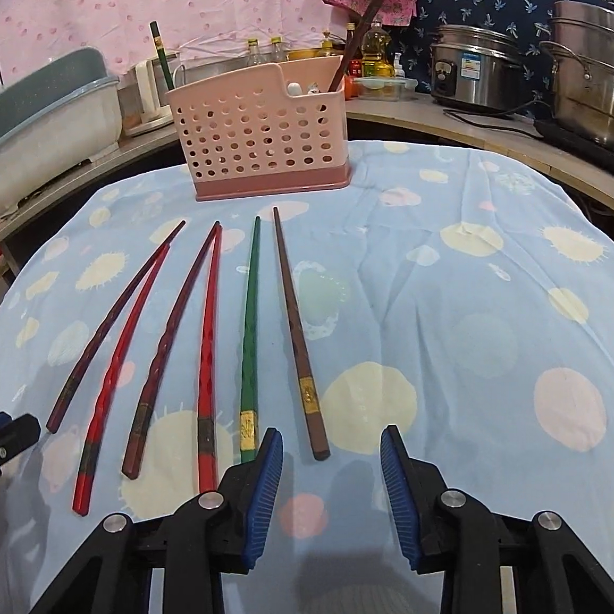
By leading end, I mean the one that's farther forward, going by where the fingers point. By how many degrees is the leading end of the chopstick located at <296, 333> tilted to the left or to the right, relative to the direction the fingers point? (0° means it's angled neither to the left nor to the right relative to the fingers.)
14° left.
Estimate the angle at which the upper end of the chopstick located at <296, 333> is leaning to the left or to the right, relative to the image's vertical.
11° left.
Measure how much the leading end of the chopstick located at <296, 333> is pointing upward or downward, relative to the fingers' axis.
35° up.
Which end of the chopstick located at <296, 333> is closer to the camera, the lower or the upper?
Lower.
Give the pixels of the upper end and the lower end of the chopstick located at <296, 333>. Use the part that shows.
<274, 207> and <322, 460>
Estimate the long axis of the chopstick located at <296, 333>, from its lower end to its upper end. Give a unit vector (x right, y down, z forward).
x=-0.15, y=-0.64, z=0.75
